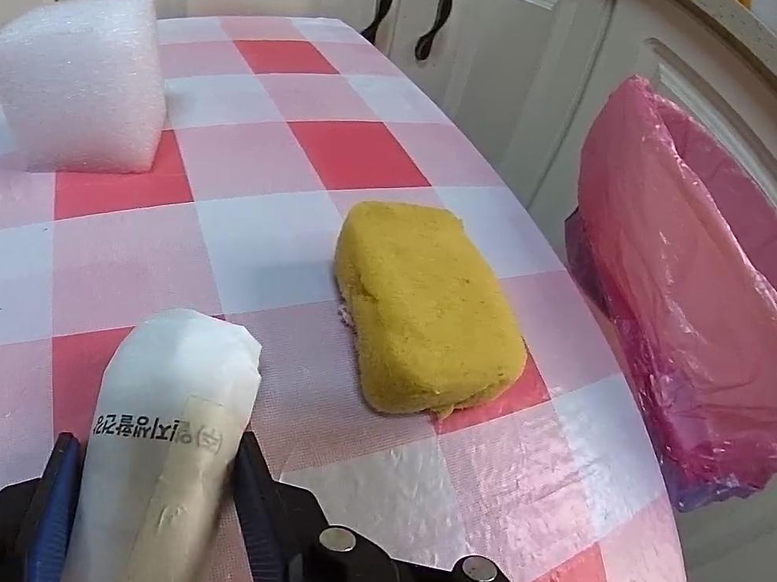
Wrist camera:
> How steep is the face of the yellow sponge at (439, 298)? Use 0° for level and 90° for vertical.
1°
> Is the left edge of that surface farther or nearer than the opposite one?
nearer
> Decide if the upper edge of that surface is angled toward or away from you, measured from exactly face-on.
away
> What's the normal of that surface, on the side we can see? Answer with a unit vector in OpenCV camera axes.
[0.34, -0.61, -0.72]
